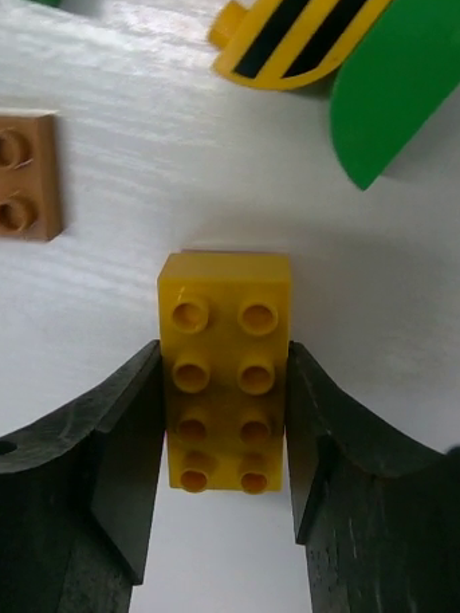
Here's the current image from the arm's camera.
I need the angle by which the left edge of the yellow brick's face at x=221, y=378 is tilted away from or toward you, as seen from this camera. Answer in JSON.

{"direction": "away", "degrees": 5}

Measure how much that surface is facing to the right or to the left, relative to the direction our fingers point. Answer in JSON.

{"direction": "left", "degrees": 2}

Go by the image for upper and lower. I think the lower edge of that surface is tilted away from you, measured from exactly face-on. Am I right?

yes

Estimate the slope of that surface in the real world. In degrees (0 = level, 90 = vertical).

2 deg

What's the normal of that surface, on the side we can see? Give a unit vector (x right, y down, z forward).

[-0.06, 0.39, -0.92]

